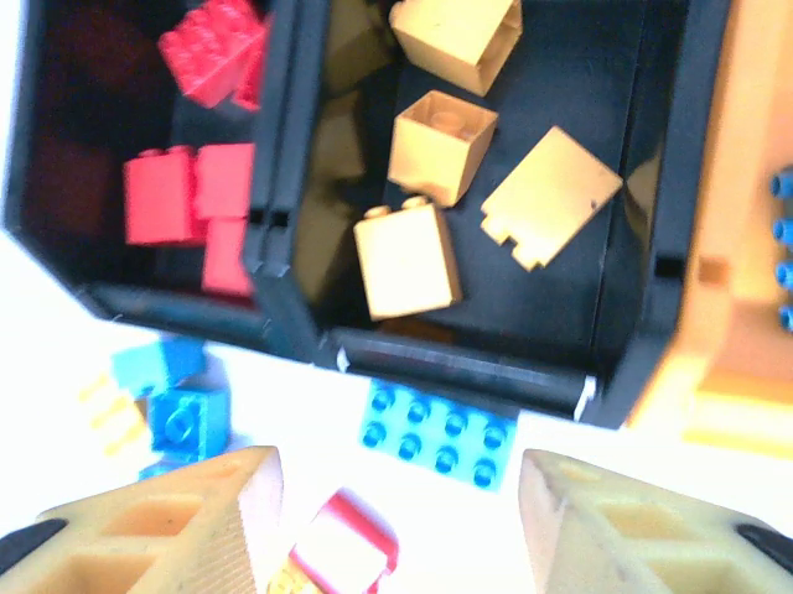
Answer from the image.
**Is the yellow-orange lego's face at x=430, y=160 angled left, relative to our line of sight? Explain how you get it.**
Normal (right, down, forward): x=-0.47, y=0.57, z=-0.67
Result: yes

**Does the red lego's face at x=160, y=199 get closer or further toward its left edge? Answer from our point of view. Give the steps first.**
Normal (right, down, forward): x=-0.24, y=0.02, z=-0.97
Result: further

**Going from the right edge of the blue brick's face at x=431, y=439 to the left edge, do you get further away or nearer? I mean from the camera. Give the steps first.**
Normal (right, down, forward): x=-0.26, y=-0.03, z=-0.97
Result: further away

